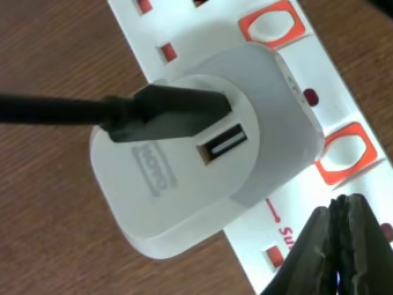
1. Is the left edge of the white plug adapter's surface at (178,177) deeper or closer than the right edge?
Deeper
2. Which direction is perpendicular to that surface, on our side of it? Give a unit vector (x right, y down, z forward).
x=-0.47, y=0.07, z=-0.88
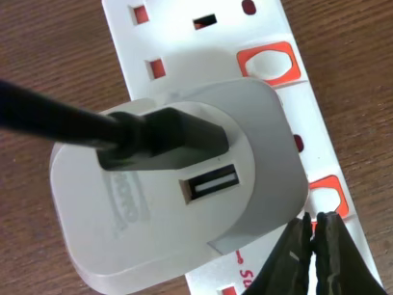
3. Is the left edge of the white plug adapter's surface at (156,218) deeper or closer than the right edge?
Deeper
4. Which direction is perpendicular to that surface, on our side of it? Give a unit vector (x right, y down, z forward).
x=-0.35, y=-0.01, z=-0.93
